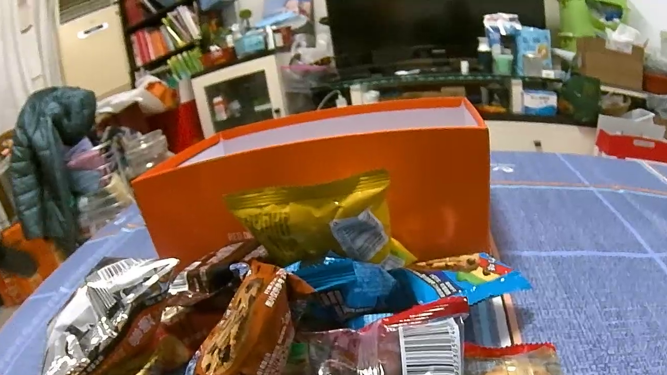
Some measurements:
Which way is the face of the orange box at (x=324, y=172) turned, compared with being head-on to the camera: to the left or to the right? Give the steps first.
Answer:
Normal (right, down, forward): (-0.19, 0.36, -0.91)
Result: Left.
